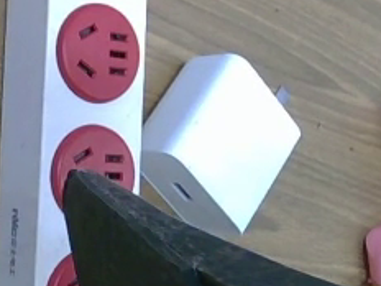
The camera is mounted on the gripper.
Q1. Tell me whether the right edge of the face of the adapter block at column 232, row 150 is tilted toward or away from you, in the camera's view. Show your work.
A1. Normal (right, down, forward): (0.71, 0.00, -0.70)
Result: away

